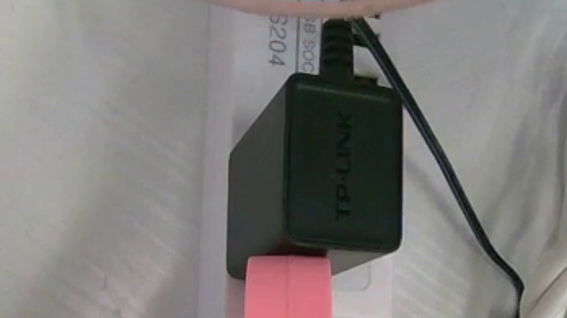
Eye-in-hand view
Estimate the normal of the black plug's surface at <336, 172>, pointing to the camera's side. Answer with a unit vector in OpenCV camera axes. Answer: [0.31, -0.34, -0.89]
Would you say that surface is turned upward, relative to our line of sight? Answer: Yes
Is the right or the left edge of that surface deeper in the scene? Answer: The right edge
